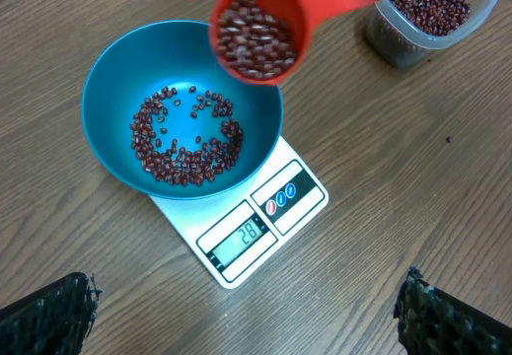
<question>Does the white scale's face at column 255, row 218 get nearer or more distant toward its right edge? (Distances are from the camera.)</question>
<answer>More distant</answer>
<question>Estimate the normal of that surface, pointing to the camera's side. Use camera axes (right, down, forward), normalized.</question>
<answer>(0.24, -0.19, -0.95)</answer>
